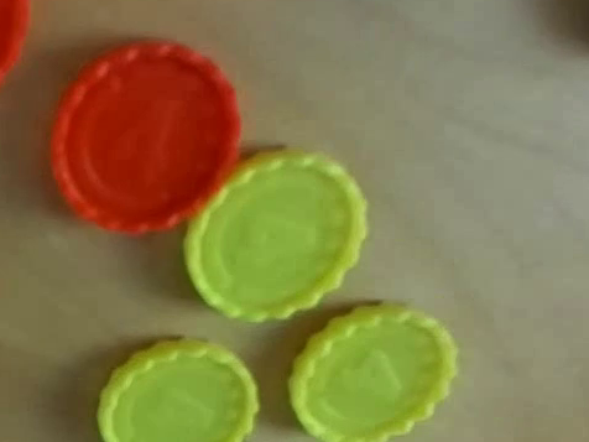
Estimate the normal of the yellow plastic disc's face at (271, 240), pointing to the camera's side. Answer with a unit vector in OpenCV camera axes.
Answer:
x=0.29, y=0.41, z=-0.86
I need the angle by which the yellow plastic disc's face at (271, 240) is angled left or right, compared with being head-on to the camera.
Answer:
right by 18 degrees
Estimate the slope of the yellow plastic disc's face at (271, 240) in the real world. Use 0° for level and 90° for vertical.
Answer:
2 degrees
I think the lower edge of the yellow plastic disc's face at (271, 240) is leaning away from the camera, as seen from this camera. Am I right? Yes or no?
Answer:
yes
